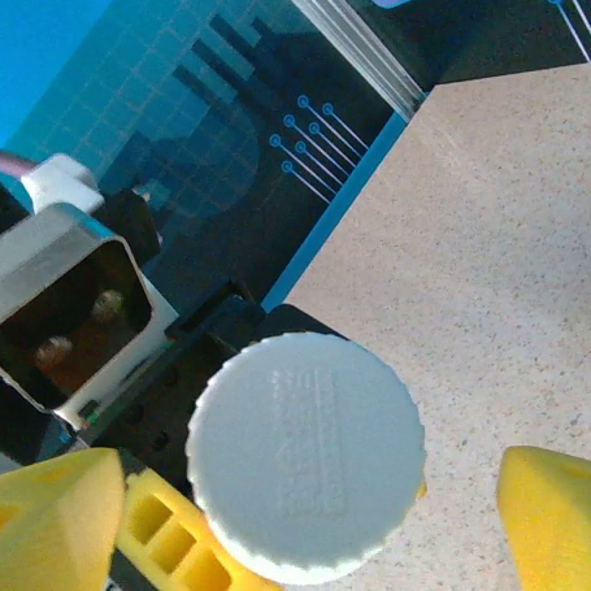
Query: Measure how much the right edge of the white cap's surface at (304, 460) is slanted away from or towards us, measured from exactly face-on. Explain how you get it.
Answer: Normal (right, down, forward): x=-0.02, y=-0.44, z=-0.90
Result: 0 deg.
